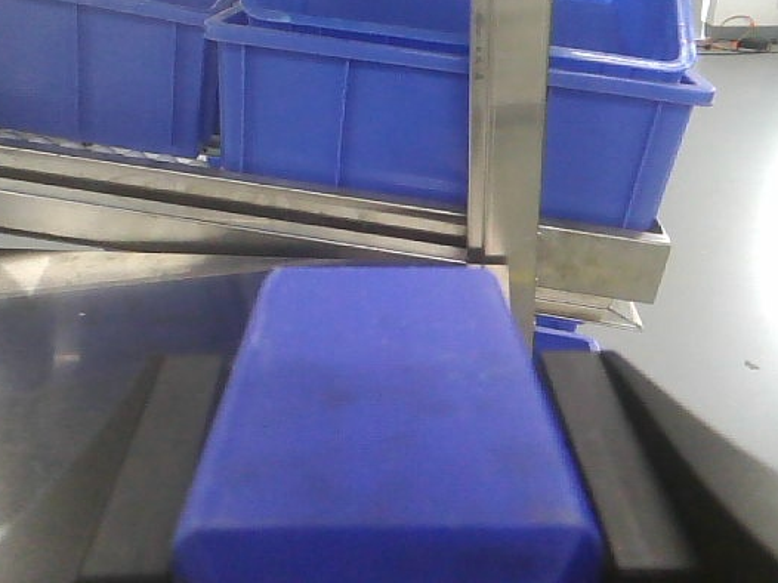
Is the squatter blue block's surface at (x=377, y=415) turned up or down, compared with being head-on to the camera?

Up.

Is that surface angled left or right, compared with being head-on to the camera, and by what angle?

Left by 4 degrees.

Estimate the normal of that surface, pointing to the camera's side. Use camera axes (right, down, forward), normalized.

[-0.04, -0.87, -0.49]

